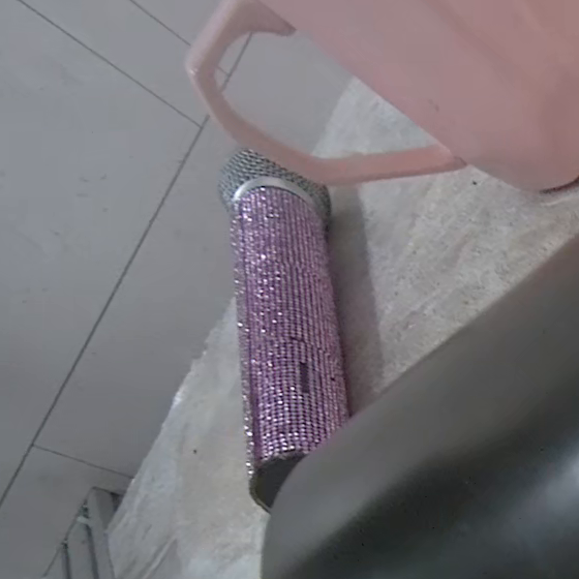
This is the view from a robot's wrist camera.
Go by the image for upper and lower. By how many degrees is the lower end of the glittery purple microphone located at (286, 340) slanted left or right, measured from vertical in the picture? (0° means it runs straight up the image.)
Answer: 2 degrees right
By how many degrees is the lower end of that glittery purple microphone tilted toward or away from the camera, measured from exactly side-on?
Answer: 56 degrees toward the camera
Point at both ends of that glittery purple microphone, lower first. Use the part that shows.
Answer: (292, 506) and (279, 156)
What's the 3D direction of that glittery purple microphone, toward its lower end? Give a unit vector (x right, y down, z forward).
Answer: [-0.03, 0.55, -0.83]
